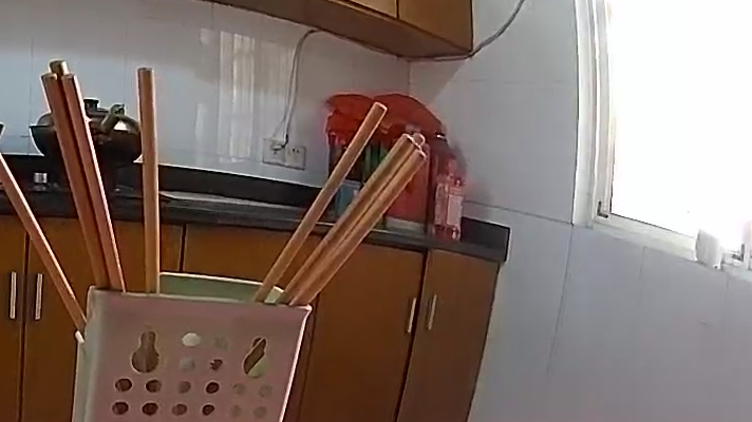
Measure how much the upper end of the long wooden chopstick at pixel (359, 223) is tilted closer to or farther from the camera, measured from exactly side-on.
Farther by 3°.

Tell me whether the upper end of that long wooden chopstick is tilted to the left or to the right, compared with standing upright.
Right.

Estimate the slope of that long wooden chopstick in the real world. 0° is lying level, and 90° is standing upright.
60°.

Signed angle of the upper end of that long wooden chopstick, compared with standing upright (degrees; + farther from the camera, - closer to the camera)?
4

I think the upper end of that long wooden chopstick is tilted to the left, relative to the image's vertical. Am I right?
Nope.

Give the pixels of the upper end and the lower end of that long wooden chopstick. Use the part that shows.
(423, 140) and (292, 305)

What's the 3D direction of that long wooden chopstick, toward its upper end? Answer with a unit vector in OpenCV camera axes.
[0.64, -0.77, 0.08]

